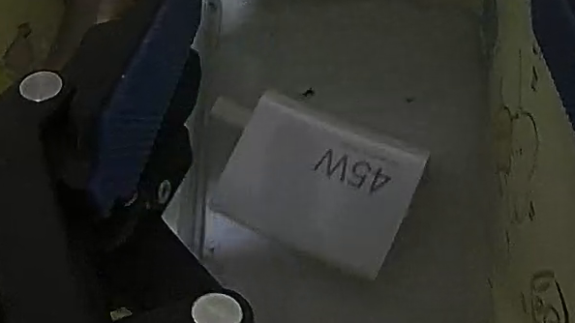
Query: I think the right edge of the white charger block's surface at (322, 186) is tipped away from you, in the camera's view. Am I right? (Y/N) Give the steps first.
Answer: Normal (right, down, forward): x=-0.20, y=-0.08, z=-0.98
Result: N
